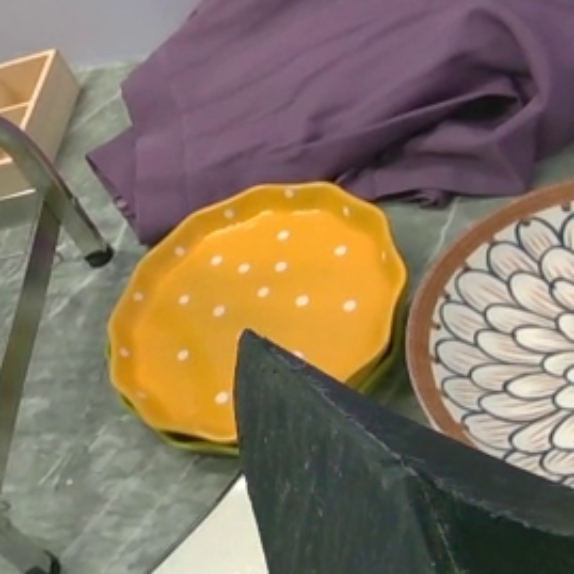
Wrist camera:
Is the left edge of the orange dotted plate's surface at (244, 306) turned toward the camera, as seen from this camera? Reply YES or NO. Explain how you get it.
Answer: Normal (right, down, forward): [-0.37, -0.57, -0.73]
Result: NO
